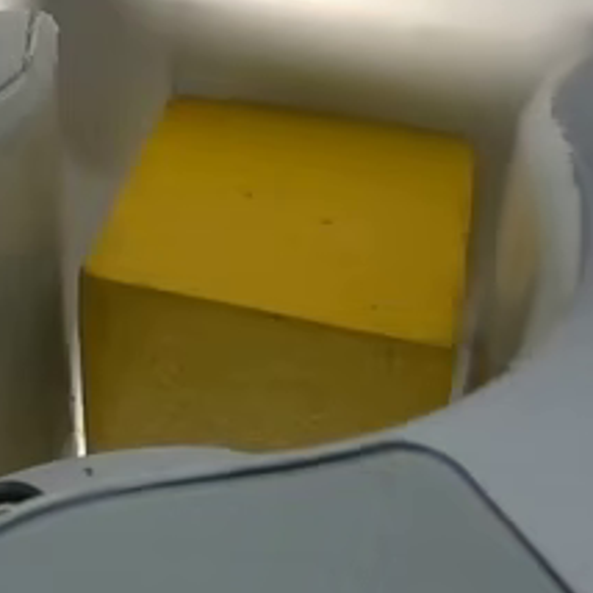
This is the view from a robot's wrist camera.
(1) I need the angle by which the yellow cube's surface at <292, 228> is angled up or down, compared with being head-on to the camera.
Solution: up by 53 degrees
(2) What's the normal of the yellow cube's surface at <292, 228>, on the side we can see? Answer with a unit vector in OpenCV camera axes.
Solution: [0.09, -0.76, -0.64]
